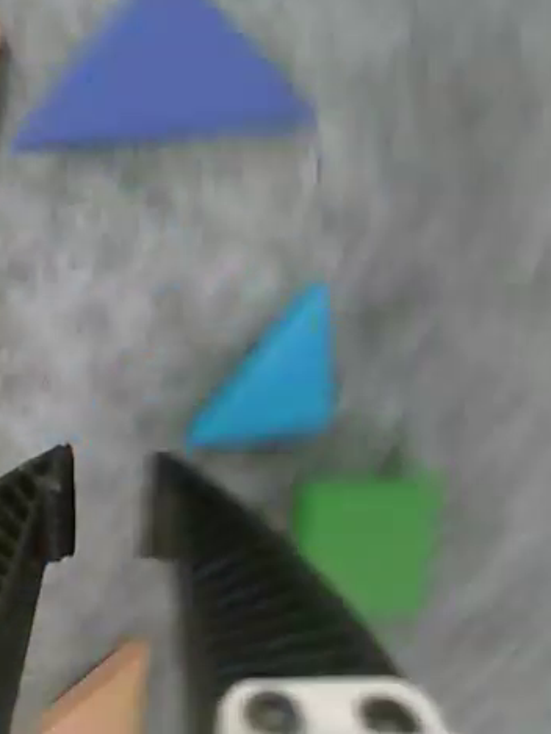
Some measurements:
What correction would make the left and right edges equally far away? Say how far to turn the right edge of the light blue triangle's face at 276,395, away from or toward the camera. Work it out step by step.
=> Normal (right, down, forward): [0.33, 0.21, -0.92]
Result: Turn it 20 deg toward the camera
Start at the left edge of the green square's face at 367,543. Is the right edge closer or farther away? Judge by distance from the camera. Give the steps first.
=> Normal (right, down, forward): [0.36, 0.15, -0.92]
Result: Farther away
